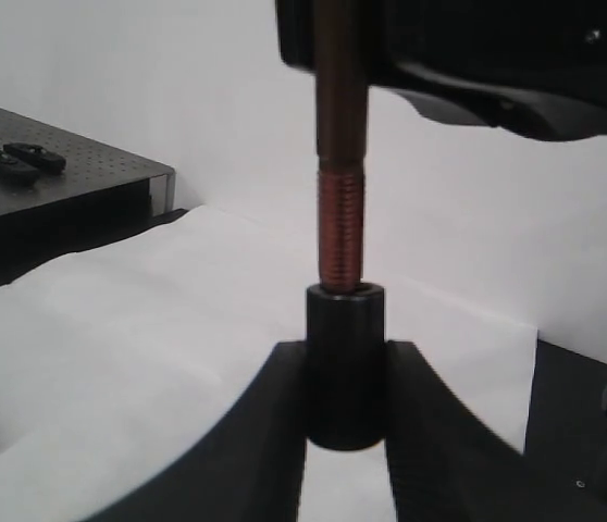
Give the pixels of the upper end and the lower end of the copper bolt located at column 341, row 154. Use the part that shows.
column 338, row 0 and column 344, row 294
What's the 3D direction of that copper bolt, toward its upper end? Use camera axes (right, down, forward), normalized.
(-0.04, -0.94, -0.33)
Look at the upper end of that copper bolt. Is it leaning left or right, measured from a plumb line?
left
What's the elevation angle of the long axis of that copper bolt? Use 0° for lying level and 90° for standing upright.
75 degrees
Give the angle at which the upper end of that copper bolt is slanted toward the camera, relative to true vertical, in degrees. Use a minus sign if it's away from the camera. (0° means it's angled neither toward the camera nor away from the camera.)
-6
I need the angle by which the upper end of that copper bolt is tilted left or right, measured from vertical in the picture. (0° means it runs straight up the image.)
1 degree left
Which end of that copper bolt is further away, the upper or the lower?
lower
